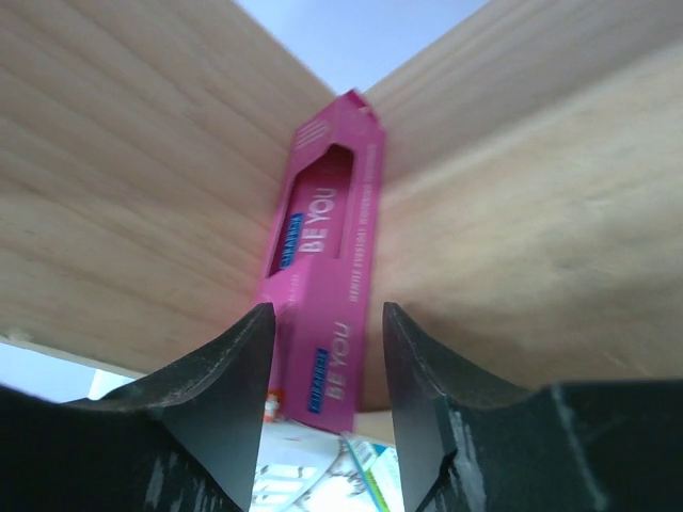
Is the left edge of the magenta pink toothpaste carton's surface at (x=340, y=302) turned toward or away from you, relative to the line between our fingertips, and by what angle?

38° toward

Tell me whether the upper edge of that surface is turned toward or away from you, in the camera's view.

away

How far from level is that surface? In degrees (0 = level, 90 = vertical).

82°

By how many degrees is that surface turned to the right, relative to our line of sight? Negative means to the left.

38

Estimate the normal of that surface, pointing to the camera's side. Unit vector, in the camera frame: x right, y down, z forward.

x=0.60, y=-0.35, z=-0.72

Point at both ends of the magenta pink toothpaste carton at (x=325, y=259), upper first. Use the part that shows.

(x=344, y=90) and (x=305, y=429)

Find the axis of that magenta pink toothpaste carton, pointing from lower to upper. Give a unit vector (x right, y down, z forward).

x=0.07, y=-0.83, z=0.56

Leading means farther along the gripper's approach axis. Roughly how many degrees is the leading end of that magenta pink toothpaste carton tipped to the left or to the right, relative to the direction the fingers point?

5° right

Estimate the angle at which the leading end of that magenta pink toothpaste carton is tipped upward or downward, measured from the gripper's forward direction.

6° up

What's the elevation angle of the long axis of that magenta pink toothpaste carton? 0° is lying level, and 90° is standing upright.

1°

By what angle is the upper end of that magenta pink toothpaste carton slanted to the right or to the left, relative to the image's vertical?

7° right

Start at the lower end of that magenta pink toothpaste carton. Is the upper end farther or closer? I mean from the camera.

farther

